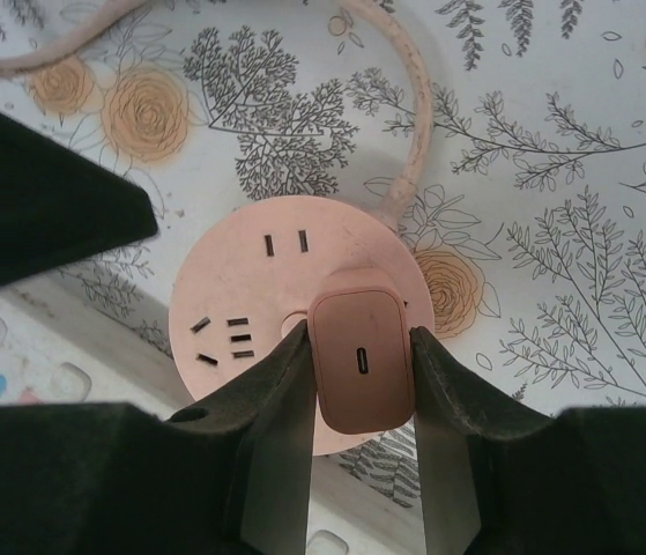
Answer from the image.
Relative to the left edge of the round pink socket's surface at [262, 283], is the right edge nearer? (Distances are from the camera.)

Yes

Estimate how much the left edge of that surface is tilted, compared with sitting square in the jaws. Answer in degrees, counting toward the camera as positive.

0

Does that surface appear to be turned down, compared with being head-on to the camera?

Yes

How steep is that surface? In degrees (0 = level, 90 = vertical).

7°

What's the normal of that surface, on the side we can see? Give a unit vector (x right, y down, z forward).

(-0.11, 0.18, -0.98)

